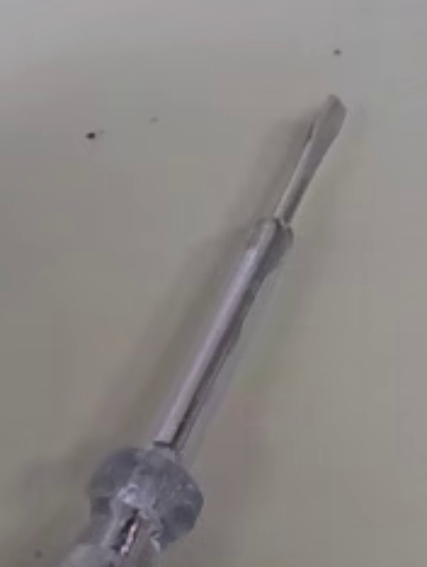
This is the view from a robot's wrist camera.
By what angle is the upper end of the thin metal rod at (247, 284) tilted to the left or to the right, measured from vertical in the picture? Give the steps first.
Ends: upper (337, 98); lower (166, 450)
Result: 26 degrees right
